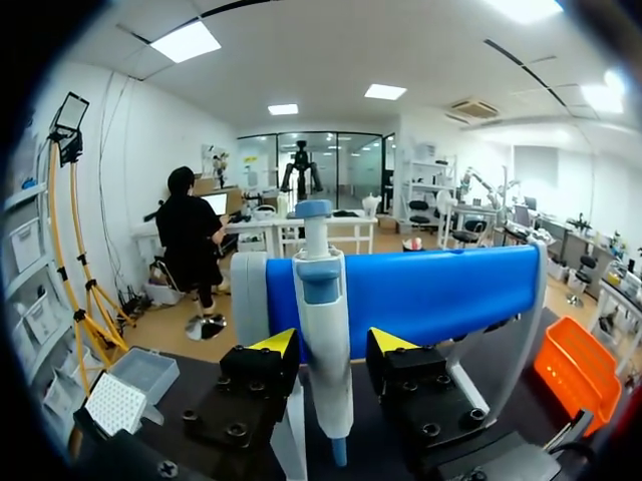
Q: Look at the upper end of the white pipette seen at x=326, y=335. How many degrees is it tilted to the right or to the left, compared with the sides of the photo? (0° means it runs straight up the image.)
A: left by 7°
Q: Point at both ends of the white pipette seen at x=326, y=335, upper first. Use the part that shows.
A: x=313, y=199 and x=343, y=466
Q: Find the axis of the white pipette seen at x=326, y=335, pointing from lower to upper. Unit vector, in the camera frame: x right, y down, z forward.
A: x=-0.09, y=-0.99, z=0.05
